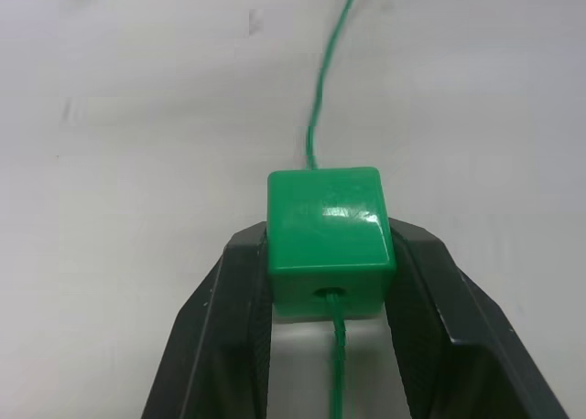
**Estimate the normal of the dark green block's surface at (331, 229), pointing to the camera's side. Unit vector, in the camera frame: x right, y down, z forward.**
[-0.05, -0.57, -0.82]

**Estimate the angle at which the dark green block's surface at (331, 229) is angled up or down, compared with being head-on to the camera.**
Up by 32°.

